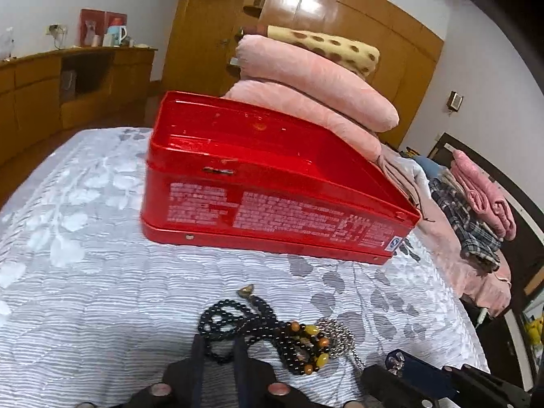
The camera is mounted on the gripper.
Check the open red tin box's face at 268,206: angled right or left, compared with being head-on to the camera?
right
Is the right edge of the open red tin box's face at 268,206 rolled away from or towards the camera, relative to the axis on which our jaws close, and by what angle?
7 deg away
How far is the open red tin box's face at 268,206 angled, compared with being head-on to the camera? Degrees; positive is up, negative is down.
-36
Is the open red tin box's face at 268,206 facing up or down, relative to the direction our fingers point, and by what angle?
36 deg down
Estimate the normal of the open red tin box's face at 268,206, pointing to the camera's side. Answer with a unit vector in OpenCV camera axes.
(0.27, 0.56, -0.78)
